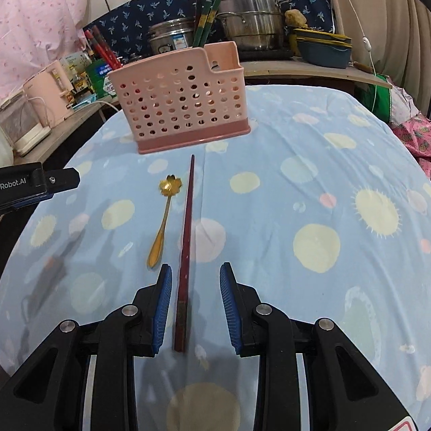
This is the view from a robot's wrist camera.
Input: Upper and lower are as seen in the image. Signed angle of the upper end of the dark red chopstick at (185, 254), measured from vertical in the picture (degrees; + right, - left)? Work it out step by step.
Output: Ends: upper (193, 155); lower (179, 352)
Result: 4
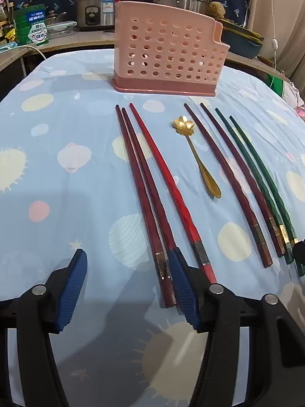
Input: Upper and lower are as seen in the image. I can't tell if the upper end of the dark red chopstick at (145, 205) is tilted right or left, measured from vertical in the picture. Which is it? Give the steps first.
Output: Ends: upper (116, 105); lower (171, 306)
Result: Left
